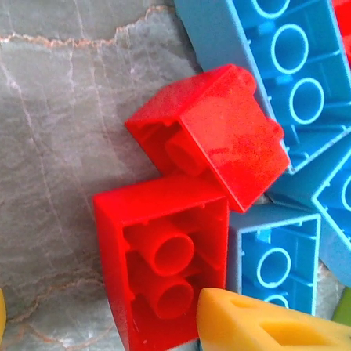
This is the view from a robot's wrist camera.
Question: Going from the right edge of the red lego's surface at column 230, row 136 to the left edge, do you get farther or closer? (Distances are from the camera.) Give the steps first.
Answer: Normal (right, down, forward): [0.47, 0.08, -0.88]
Result: closer

